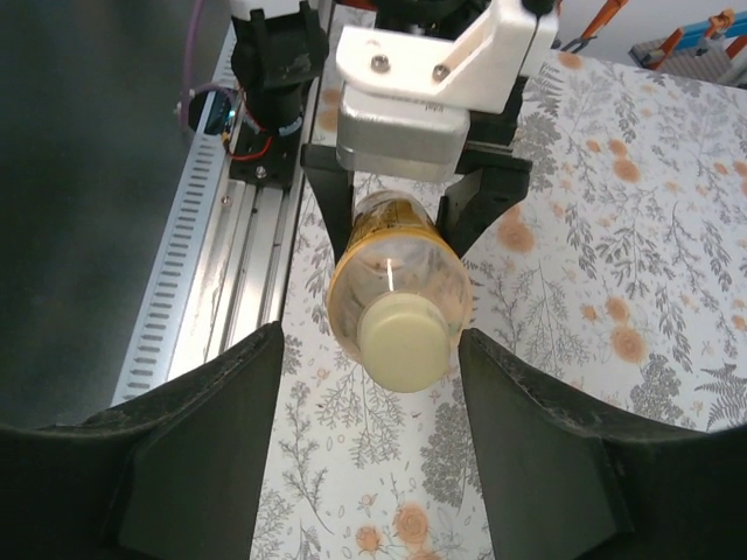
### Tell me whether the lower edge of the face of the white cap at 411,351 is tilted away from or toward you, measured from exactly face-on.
away from me

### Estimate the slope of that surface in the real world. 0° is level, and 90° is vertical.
45 degrees

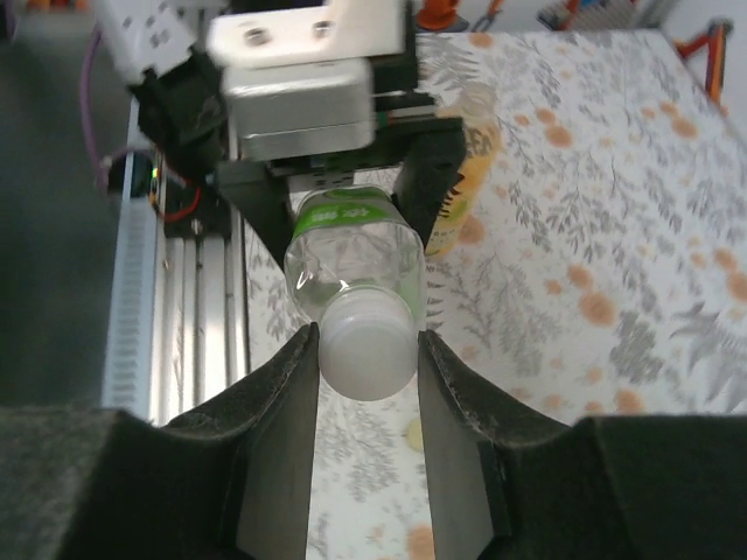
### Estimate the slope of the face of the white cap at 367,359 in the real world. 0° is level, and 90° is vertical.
49 degrees

